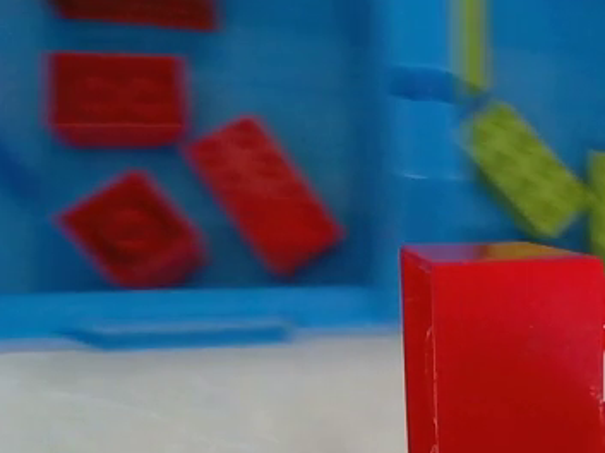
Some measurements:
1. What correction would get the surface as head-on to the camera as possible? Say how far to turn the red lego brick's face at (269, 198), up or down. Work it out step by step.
Normal (right, down, forward): [0.00, -0.29, -0.96]
Result: Turn it down by 19 degrees.
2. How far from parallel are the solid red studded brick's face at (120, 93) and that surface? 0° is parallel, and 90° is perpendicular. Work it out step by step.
Normal (right, down, forward): [0.08, -0.15, -0.99]
Other normal: [0.00, -0.29, -0.96]
Result: 9 degrees.
